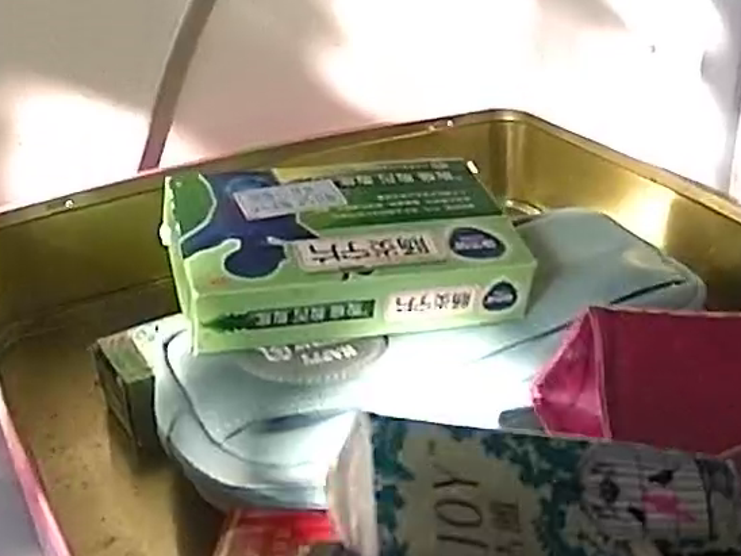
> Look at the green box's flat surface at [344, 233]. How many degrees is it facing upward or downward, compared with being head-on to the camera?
Upward by 57°
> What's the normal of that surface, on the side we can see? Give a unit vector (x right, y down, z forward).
(0.09, -0.81, -0.58)
